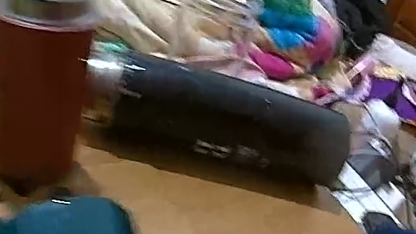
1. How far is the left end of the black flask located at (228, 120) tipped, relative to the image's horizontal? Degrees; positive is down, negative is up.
-18
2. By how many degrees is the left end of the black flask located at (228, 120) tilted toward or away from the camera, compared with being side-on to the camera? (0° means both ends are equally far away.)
19 deg toward.
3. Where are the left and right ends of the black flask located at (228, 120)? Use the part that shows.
(106, 84) and (347, 162)
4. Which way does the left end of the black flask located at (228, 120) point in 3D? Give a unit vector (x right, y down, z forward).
(-0.93, -0.27, -0.25)
